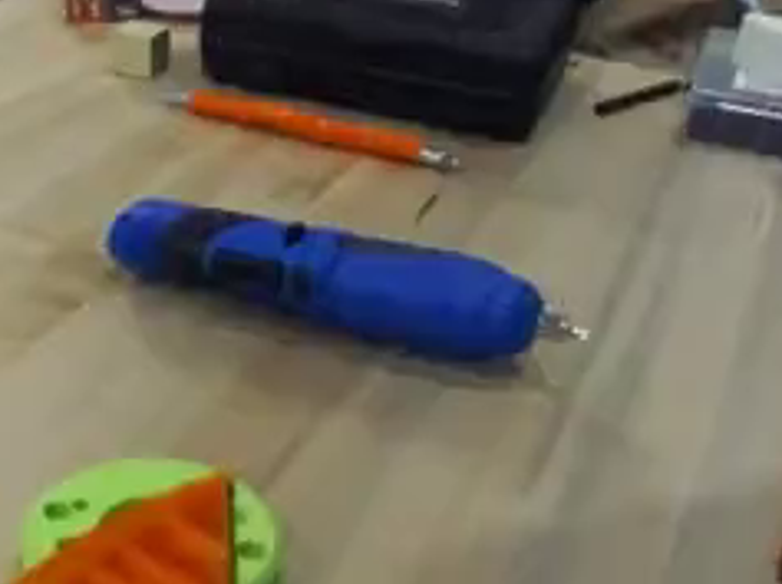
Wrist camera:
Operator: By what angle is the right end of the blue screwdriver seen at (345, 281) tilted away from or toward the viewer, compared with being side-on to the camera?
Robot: 15° toward the viewer
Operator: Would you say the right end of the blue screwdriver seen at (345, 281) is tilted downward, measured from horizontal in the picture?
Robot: Yes
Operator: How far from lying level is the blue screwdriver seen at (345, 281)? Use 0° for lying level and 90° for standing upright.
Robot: 2°
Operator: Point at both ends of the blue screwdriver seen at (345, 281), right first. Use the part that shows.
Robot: (586, 335) and (110, 227)
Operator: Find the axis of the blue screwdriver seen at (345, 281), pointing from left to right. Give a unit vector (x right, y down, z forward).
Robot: (0.95, 0.22, -0.22)
